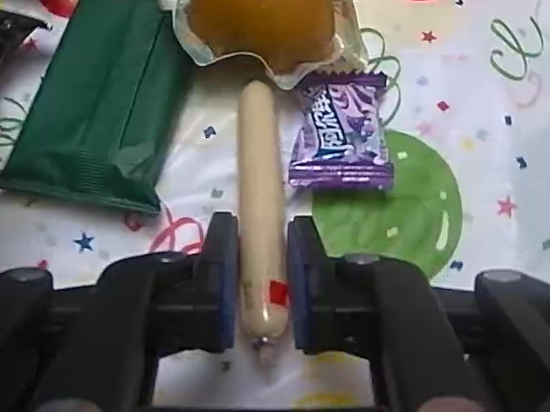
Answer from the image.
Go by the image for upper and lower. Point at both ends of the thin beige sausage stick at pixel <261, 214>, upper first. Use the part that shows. <255, 79> and <268, 348>
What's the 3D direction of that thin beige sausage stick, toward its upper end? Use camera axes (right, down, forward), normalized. [-0.05, -0.67, 0.74]
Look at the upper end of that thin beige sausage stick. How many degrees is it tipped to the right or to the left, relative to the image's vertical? To the left by 3°.
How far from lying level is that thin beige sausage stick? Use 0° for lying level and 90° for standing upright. 23°.
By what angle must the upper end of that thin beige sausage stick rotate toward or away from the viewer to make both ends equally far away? Turn it toward the viewer by 50°.
